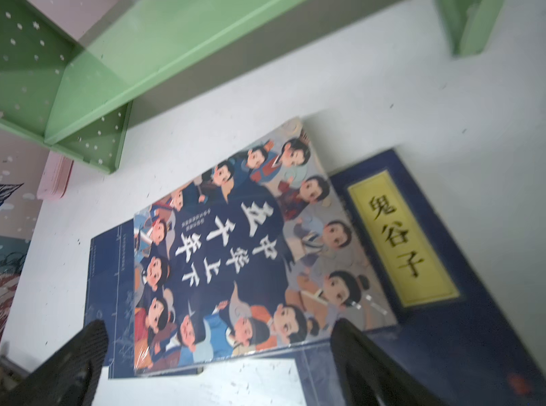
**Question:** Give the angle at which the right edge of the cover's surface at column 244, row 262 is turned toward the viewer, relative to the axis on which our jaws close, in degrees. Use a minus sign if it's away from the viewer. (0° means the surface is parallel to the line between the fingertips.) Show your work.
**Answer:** Normal (right, down, forward): (-0.35, -0.31, -0.88)
Line between the fingertips: (0.97, 0.00, 0.24)
Result: 33

